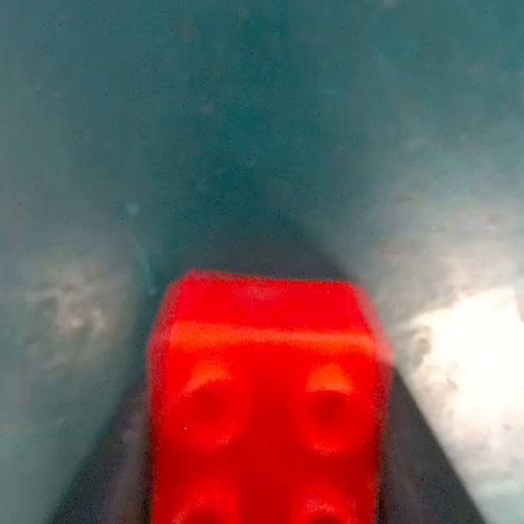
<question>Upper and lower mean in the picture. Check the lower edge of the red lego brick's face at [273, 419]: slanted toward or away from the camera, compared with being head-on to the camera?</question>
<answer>Away.</answer>
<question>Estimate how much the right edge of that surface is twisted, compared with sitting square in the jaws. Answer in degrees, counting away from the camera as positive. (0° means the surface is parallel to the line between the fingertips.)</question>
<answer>2</answer>
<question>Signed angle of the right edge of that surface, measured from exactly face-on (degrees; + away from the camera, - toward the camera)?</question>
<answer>5</answer>
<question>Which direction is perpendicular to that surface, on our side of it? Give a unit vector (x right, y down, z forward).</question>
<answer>(0.06, 0.24, -0.97)</answer>
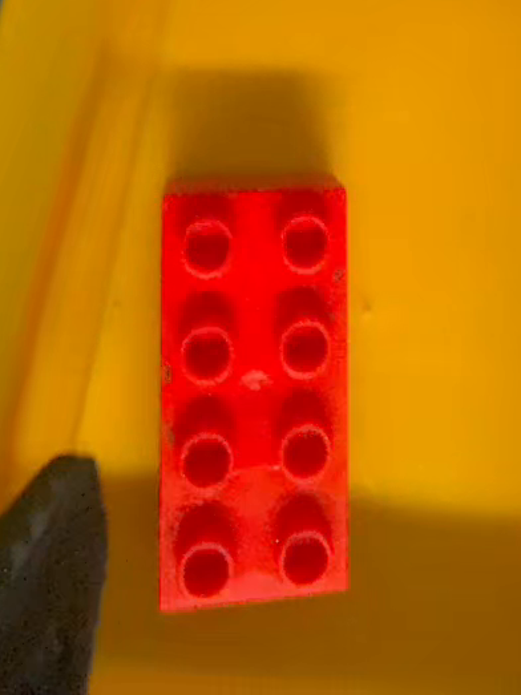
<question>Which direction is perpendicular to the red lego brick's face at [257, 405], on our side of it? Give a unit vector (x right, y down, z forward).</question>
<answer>(0.05, 0.30, -0.95)</answer>
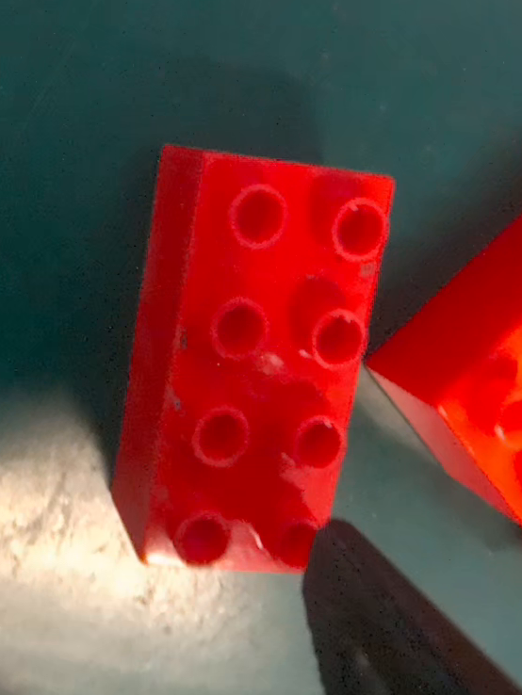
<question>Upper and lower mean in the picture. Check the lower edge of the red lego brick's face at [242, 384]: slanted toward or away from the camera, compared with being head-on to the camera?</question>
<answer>Away.</answer>
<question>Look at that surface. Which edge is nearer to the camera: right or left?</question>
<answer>Left.</answer>
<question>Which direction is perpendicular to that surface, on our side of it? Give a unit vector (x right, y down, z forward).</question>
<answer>(0.43, 0.29, -0.86)</answer>
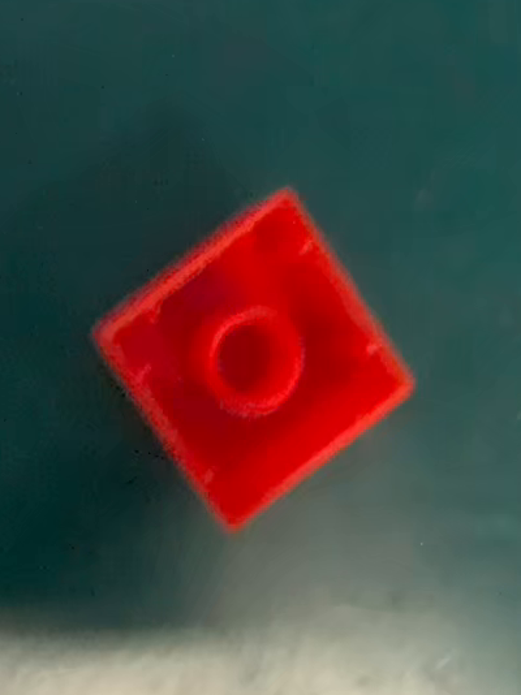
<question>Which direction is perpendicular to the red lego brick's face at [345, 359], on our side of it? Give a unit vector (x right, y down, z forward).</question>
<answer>(0.15, 0.08, -0.99)</answer>
